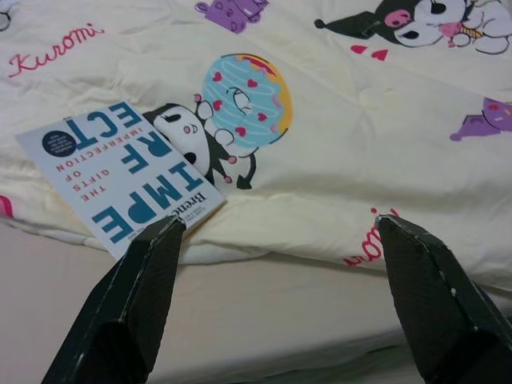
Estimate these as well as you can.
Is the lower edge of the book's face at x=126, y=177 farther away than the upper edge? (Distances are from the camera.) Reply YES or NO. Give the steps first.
Normal (right, down, forward): (0.29, -0.50, -0.81)
Result: NO
